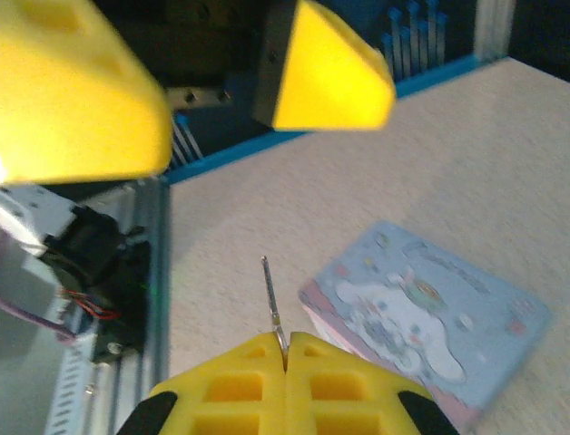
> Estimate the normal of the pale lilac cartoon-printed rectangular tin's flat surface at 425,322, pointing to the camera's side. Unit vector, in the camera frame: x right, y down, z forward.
[-0.28, -0.69, -0.67]
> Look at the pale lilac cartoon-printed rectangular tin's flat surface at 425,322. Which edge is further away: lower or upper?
upper
